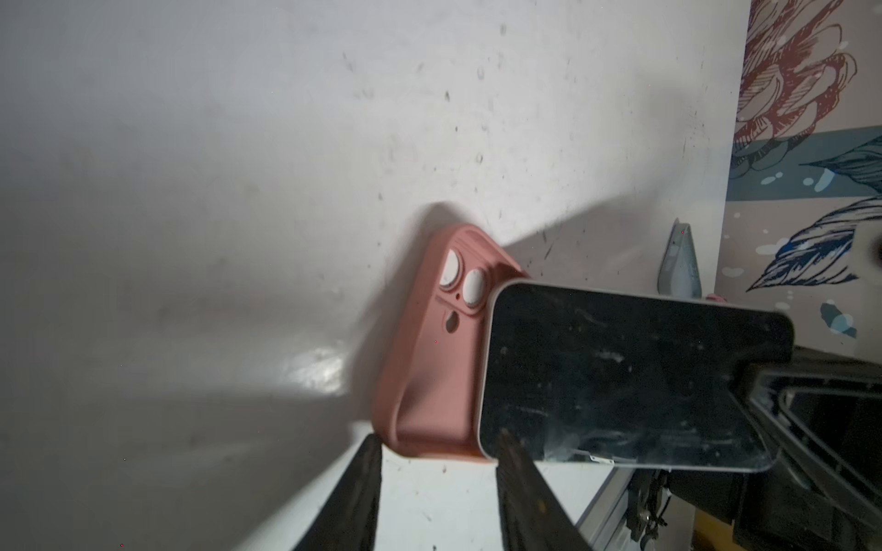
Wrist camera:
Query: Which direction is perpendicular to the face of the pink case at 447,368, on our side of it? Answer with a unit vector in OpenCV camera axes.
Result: [0.60, 0.09, -0.80]
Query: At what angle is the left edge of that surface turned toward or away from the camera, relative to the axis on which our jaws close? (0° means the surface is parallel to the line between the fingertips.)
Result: 36° toward
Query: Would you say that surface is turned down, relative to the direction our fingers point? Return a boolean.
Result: false
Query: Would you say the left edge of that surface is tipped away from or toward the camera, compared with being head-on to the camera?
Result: toward
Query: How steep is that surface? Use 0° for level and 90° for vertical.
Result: 5°
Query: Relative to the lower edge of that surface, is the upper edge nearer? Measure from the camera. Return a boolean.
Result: true
